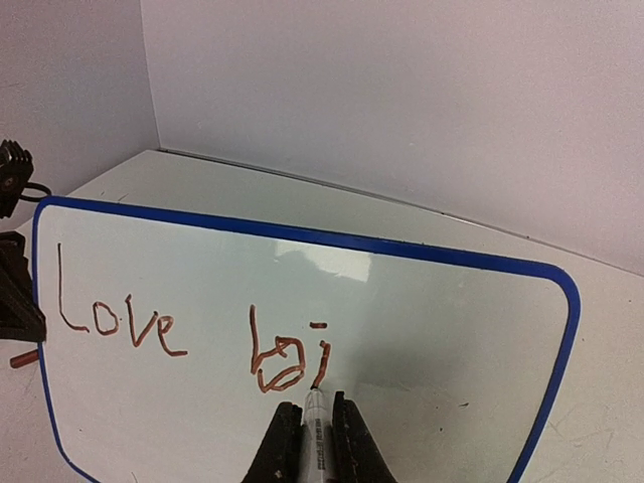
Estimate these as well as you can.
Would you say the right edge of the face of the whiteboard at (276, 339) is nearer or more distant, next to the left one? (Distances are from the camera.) Nearer
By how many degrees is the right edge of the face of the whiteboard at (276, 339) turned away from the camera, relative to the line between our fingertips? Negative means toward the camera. -13
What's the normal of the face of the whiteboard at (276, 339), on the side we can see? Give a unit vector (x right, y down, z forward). [-0.21, 0.06, -0.98]
